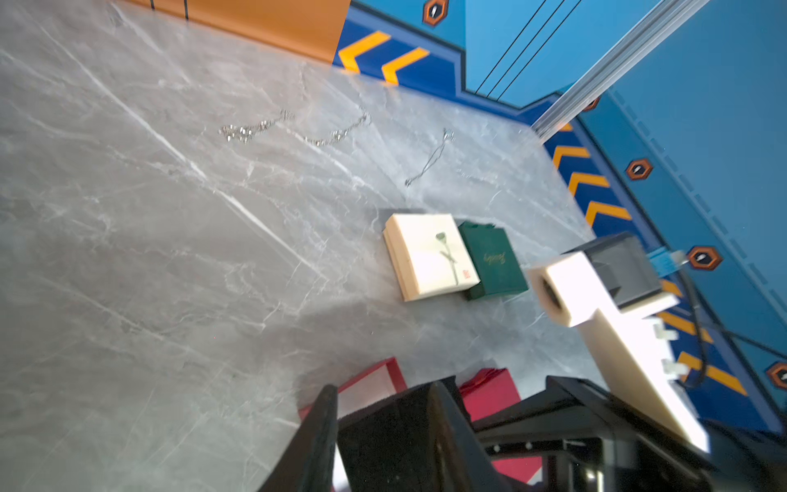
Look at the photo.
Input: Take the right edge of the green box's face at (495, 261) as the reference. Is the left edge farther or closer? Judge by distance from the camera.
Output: Closer.
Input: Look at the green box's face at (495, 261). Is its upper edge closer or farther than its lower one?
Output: Farther.
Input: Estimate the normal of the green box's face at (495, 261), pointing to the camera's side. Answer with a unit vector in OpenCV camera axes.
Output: [0.46, -0.44, -0.77]
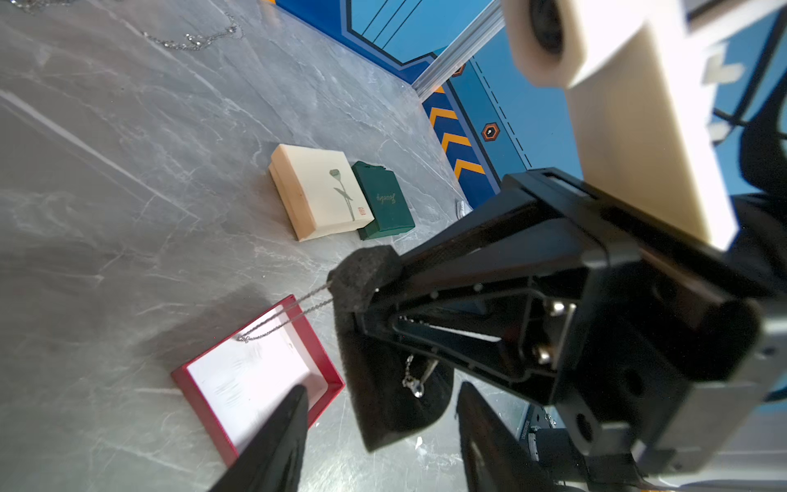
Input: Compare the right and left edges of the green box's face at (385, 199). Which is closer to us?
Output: Left.
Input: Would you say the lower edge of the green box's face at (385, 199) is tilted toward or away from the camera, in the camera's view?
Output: Toward.
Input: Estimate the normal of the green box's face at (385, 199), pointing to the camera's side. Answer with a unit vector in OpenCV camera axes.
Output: [0.72, -0.39, -0.57]
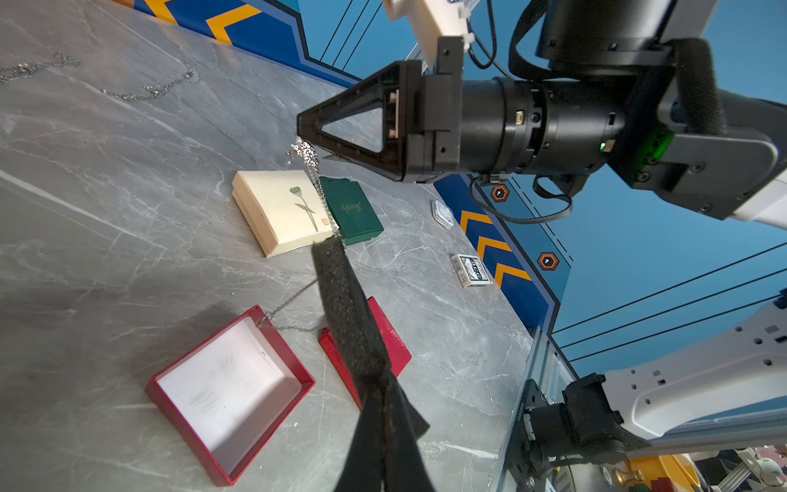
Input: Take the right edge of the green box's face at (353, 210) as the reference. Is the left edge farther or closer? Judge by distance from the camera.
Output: Closer.
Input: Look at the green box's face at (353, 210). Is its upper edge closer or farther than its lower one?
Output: Farther.
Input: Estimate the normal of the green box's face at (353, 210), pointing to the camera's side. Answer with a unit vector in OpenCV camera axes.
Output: [0.66, -0.51, -0.55]
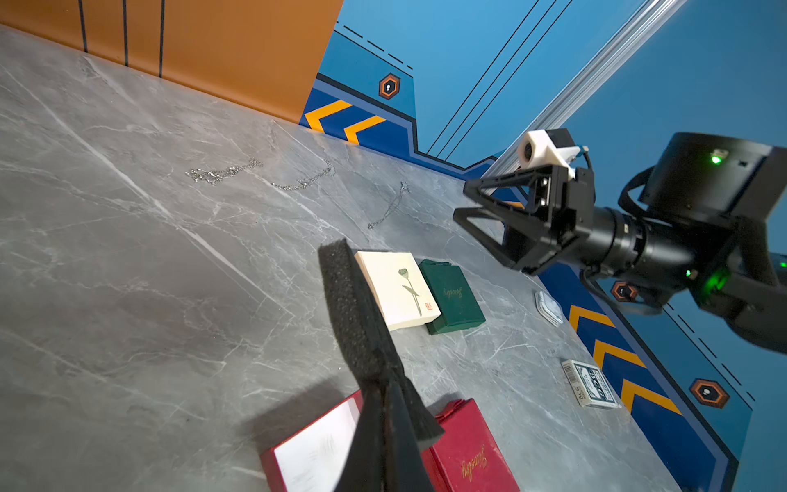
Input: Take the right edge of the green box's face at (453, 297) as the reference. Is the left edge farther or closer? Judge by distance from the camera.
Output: Closer.
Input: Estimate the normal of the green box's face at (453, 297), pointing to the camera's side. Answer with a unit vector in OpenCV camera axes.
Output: [0.55, -0.59, -0.59]
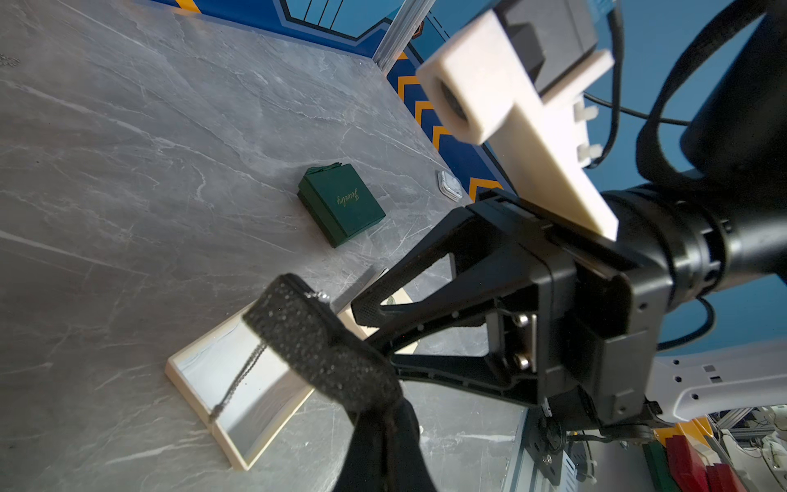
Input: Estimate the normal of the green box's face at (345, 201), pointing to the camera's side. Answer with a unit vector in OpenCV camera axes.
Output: [0.61, -0.46, -0.64]
